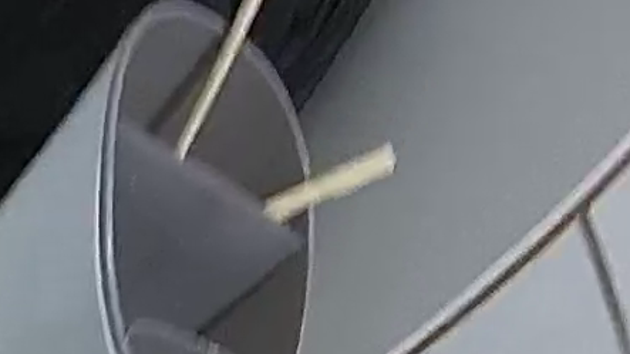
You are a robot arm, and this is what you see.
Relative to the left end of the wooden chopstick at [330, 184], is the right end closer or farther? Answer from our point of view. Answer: Farther.
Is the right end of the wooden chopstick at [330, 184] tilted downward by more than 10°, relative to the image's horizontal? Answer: No.
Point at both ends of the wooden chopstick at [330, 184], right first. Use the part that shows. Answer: [396, 155] and [264, 212]
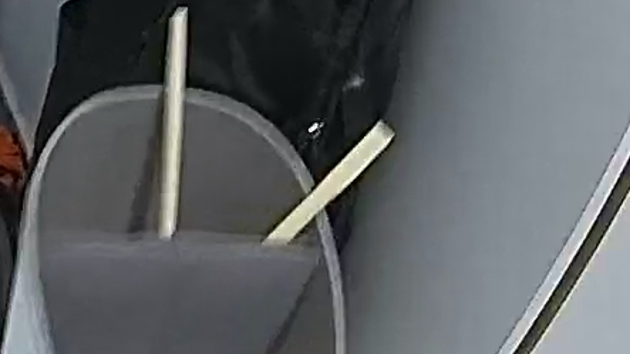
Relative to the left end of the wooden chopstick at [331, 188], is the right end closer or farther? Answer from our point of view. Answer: Closer.
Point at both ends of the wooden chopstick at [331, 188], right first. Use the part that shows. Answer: [390, 127] and [269, 247]
